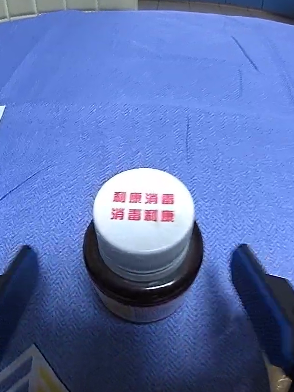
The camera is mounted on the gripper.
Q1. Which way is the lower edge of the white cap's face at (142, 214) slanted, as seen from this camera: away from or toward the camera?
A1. Toward the camera.

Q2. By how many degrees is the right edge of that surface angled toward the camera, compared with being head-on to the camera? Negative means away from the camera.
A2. 0

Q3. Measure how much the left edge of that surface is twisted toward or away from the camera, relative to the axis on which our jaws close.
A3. Away from the camera by 2 deg.

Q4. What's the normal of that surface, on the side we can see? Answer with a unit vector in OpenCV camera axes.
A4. [0.01, -0.50, -0.86]

